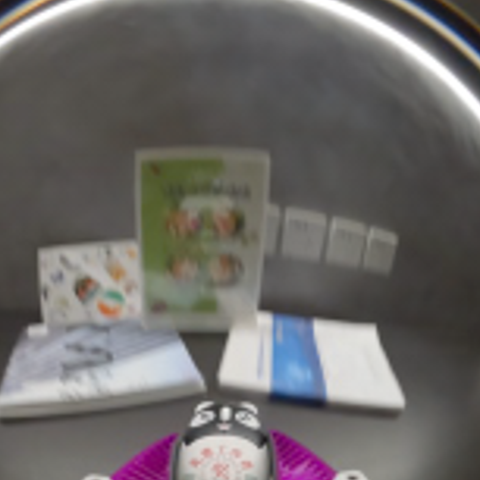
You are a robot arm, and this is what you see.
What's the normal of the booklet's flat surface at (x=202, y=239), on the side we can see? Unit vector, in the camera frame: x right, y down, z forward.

(0.12, 0.19, -0.97)

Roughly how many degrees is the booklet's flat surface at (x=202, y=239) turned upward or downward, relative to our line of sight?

Down by 11°

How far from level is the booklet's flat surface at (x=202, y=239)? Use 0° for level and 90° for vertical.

89°

